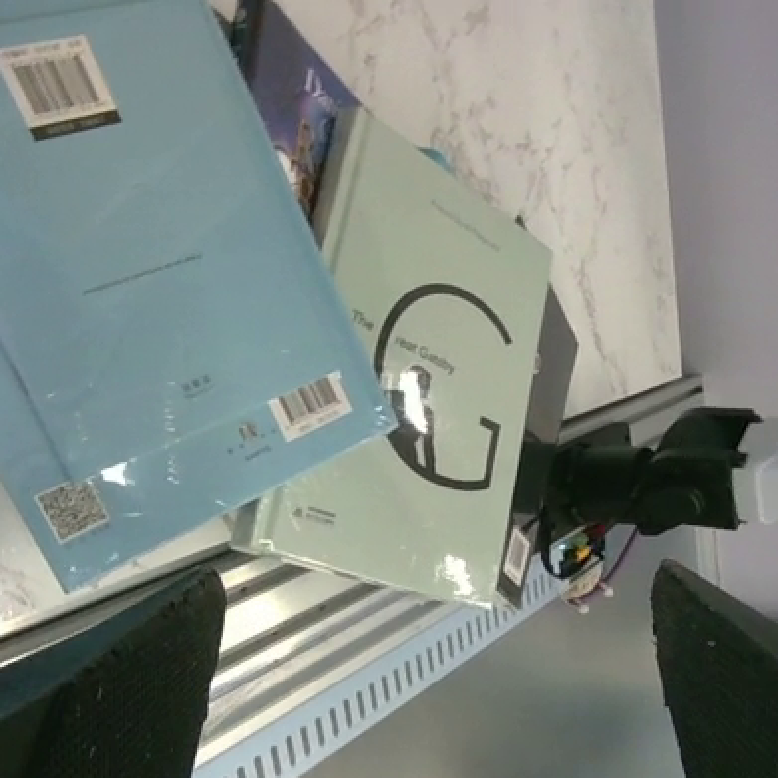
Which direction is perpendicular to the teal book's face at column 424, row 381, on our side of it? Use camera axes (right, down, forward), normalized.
[0.61, -0.13, -0.78]

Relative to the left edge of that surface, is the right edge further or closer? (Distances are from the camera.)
Further

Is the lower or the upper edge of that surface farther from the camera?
Upper

